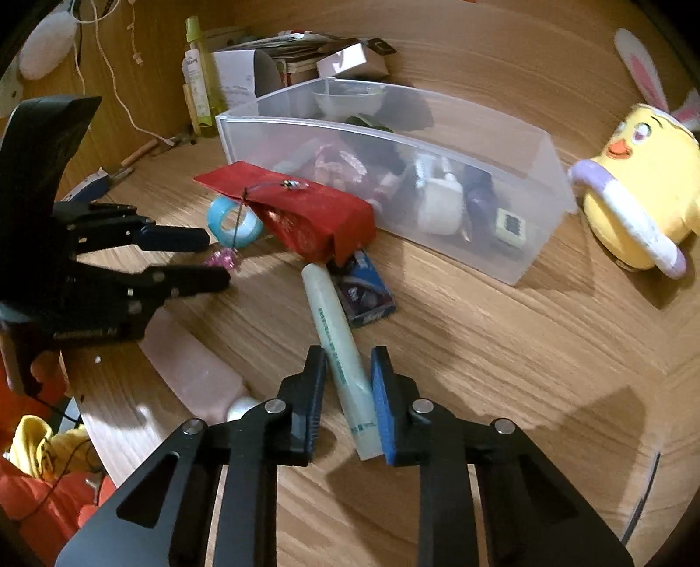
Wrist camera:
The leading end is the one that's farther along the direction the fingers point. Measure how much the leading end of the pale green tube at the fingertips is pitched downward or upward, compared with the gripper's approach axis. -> 37° up
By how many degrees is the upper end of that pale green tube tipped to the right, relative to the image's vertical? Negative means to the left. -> -18
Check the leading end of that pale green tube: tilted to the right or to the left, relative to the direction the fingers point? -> left
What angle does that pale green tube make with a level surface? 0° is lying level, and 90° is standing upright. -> 1°
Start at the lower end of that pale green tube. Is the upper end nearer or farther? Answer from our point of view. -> farther
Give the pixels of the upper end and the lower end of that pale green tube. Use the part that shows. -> x=312, y=263 and x=375, y=456
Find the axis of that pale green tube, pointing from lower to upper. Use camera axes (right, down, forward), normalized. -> [-0.30, -0.75, 0.59]
